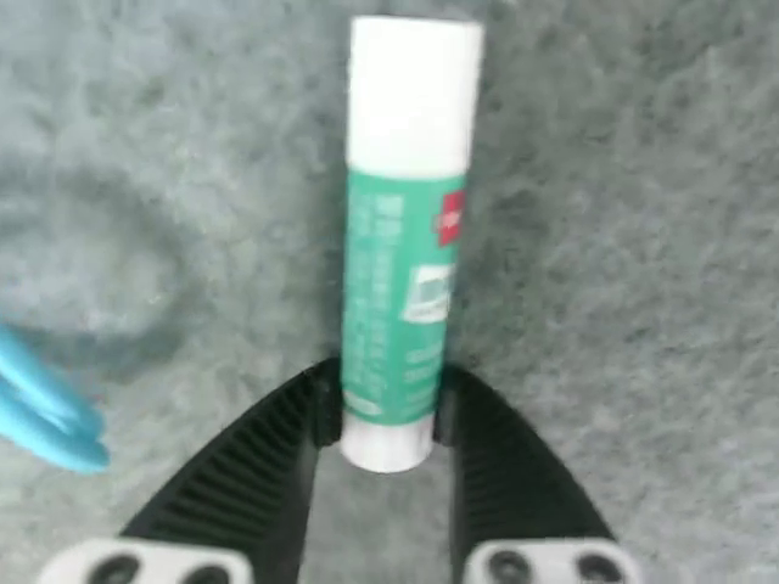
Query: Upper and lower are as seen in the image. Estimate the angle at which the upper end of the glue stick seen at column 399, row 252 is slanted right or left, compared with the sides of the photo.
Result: 3° right
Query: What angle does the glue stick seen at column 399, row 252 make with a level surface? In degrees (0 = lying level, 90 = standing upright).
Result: 5°
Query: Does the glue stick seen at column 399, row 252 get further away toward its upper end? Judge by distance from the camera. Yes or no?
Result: no
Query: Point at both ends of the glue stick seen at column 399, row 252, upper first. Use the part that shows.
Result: column 409, row 18 and column 388, row 472
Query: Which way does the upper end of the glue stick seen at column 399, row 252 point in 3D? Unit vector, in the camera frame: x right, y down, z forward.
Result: x=0.03, y=-0.87, z=-0.49
